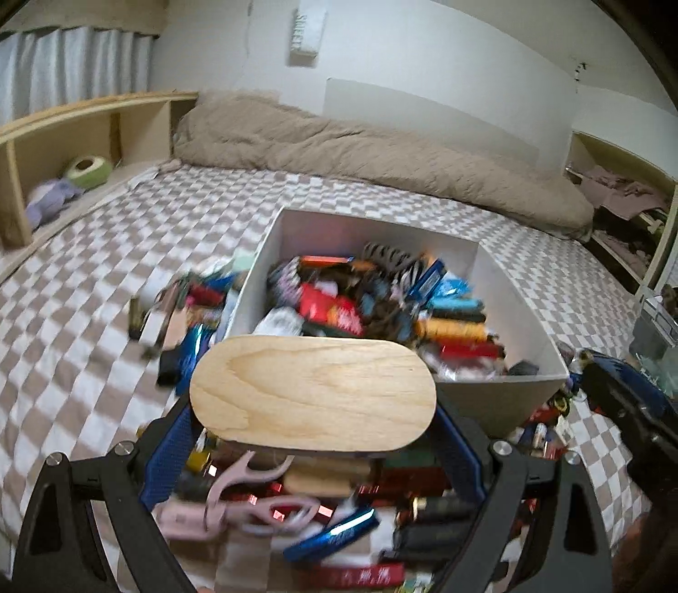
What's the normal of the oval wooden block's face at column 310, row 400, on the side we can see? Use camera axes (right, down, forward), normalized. (0.07, -0.65, -0.76)
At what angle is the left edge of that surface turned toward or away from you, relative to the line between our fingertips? 1° away from me
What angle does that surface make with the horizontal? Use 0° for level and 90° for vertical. 14°
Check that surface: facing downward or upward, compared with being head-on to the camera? upward
